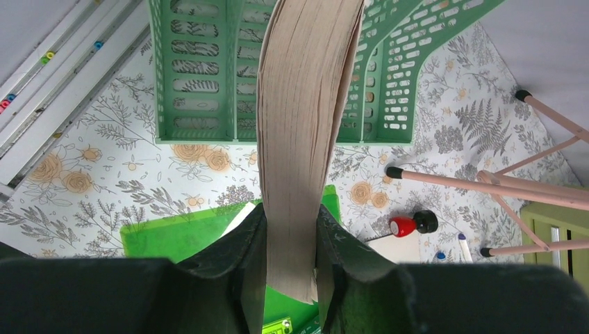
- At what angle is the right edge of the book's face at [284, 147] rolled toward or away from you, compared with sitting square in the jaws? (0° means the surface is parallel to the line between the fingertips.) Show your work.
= Normal (right, down, forward): (-0.04, 0.34, -0.94)
Line between the fingertips: (1.00, 0.00, 0.00)
Result: Toward by 2 degrees
